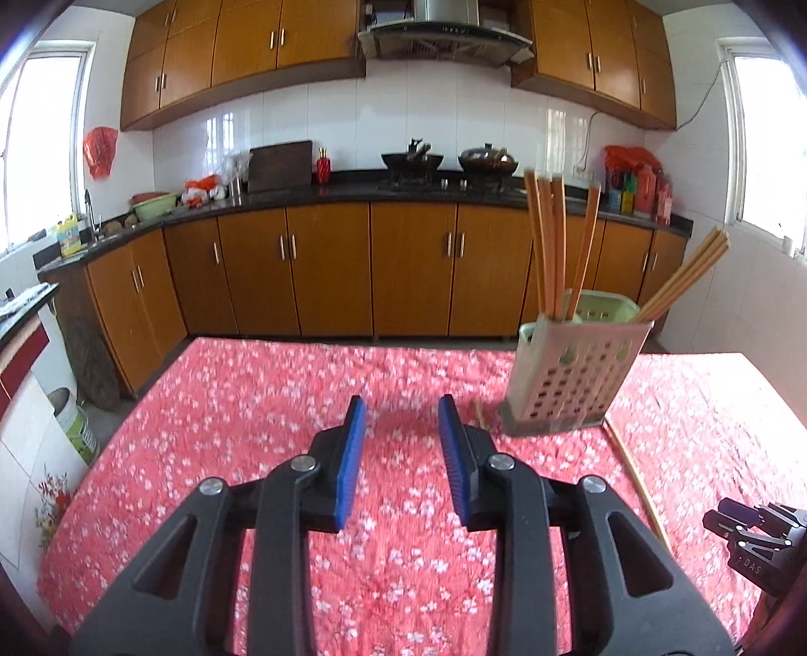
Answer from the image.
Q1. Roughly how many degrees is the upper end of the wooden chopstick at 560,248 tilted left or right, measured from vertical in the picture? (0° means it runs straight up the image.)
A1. 0 deg

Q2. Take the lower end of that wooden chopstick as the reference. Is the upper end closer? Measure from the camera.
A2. Yes

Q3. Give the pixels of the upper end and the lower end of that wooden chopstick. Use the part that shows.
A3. 557,176 and 557,320

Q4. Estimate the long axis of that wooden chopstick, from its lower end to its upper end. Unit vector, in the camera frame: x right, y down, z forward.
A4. x=-0.32, y=-0.62, z=-0.71

